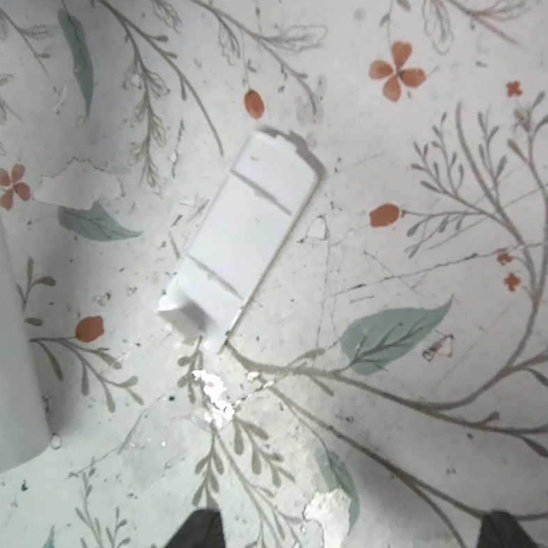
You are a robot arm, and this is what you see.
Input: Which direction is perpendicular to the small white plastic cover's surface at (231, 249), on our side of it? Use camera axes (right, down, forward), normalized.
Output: (-0.38, 0.02, -0.92)
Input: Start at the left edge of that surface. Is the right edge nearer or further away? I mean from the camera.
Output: Nearer.
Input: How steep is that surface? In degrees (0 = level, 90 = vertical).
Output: 2°.
